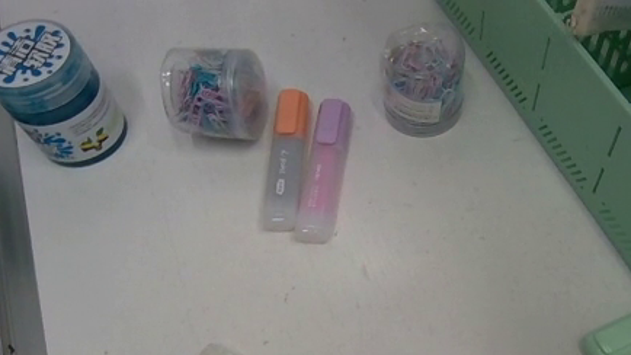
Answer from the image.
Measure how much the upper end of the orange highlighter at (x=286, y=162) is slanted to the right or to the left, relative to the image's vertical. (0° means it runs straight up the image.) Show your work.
Ends: upper (x=296, y=90); lower (x=277, y=231)
Result: To the right by 8°
